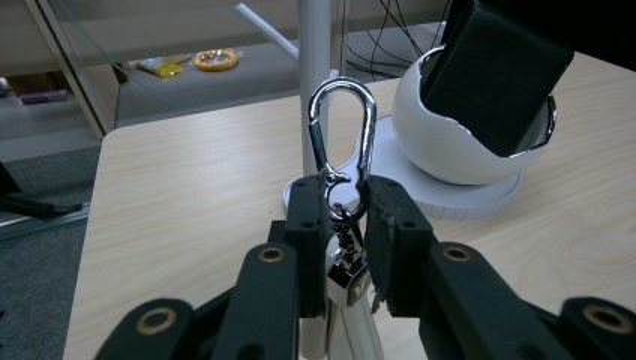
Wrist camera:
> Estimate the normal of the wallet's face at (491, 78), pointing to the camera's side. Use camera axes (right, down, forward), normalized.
x=0.02, y=0.31, z=-0.95
